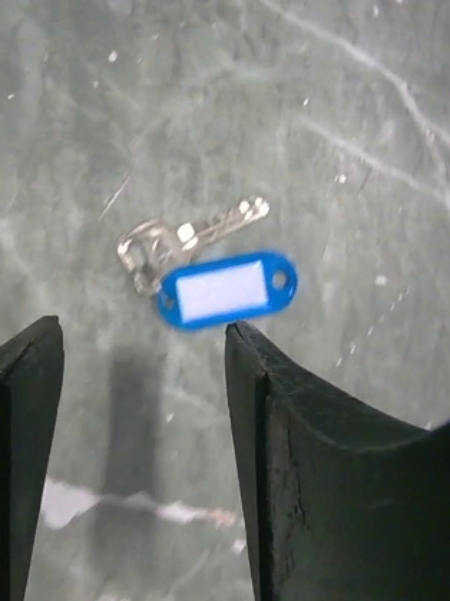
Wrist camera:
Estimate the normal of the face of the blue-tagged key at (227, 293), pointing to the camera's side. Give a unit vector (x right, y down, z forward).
[0.19, 0.09, -0.98]

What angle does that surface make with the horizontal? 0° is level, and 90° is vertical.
2 deg

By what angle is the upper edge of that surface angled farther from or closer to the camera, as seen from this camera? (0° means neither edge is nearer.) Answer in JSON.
{"direction": "closer", "degrees": 5}

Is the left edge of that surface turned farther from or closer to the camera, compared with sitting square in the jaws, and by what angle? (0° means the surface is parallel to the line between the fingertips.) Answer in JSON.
{"direction": "closer", "degrees": 5}

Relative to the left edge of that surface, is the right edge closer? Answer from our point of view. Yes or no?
no

